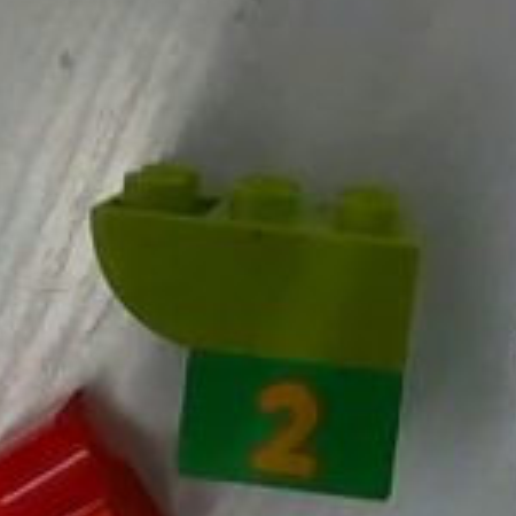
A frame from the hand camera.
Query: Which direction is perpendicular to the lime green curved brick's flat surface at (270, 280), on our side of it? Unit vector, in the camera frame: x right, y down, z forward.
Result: x=-0.08, y=0.18, z=-0.98
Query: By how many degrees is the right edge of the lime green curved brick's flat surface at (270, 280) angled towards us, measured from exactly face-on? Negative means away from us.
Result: 4
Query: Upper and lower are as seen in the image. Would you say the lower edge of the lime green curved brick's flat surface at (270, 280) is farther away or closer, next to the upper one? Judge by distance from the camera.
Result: farther away
